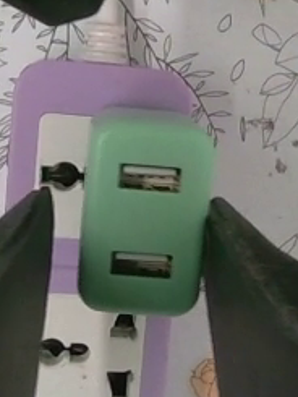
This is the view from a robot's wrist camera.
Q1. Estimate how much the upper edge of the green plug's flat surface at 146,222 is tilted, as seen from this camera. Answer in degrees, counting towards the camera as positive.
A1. 14

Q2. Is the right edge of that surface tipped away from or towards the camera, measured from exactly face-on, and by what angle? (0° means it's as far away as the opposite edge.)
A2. 2 deg away from the camera

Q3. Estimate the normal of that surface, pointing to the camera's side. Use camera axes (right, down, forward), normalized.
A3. (0.04, 0.20, -0.98)

